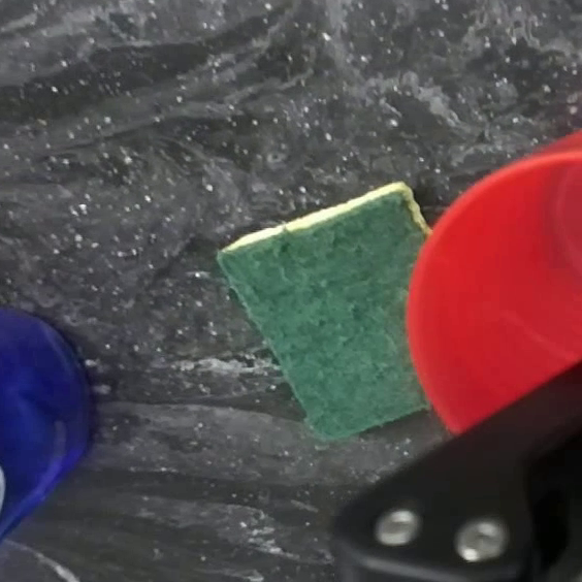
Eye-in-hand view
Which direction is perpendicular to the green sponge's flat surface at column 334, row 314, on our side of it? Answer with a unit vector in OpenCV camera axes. [-0.39, 0.43, -0.81]
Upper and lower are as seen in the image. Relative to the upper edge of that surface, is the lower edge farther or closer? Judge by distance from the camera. Farther
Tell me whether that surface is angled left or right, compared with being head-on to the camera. Left
